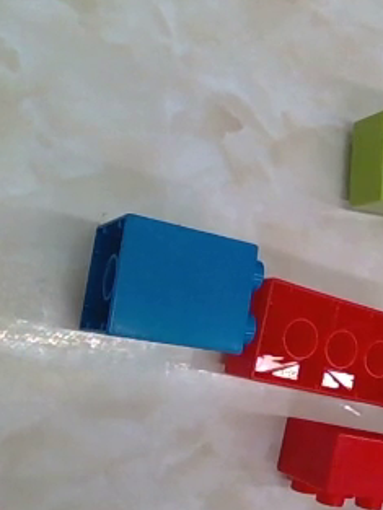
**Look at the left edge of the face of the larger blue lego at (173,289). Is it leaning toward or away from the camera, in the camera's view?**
Toward.

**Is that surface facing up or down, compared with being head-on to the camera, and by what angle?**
3° up.

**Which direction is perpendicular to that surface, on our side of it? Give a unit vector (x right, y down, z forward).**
x=0.37, y=-0.10, z=-0.93

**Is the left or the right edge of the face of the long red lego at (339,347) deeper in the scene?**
Right.

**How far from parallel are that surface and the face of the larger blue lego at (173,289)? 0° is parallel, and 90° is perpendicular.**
6°.

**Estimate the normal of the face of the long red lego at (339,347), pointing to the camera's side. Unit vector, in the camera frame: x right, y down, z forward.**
x=0.35, y=0.02, z=-0.93

